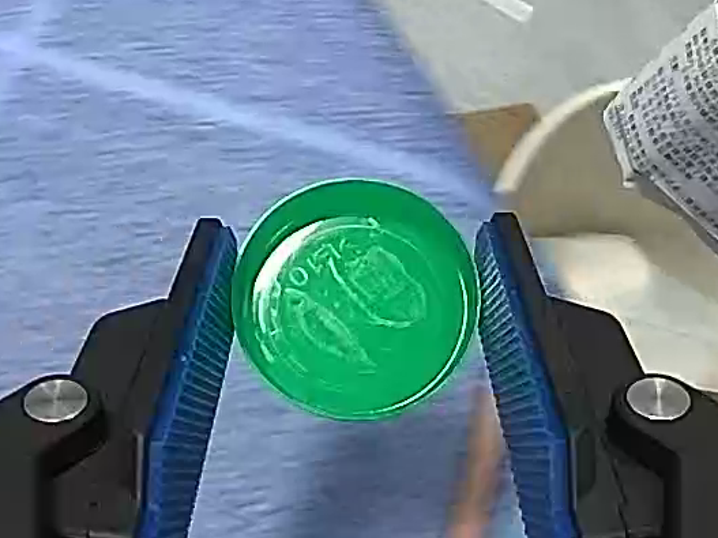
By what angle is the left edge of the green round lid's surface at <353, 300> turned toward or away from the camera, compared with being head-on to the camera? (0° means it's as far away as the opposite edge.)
1° toward the camera.
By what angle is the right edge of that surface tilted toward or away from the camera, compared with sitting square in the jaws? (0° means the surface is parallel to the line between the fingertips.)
1° away from the camera.
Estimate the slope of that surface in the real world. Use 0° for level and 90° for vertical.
10°.
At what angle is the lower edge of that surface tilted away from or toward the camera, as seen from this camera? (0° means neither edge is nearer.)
9° toward the camera.
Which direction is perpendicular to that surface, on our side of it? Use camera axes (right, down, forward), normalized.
(0.03, -0.20, -0.98)
